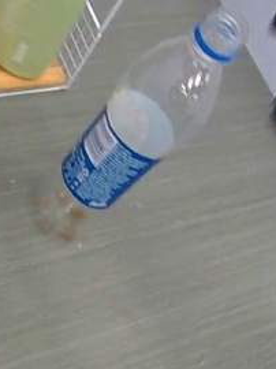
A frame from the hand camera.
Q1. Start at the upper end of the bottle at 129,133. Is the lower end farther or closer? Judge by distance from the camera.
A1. farther

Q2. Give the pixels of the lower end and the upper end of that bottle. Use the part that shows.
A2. 42,228 and 237,16

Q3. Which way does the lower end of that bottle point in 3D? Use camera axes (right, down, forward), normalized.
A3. (-0.57, 0.55, 0.61)

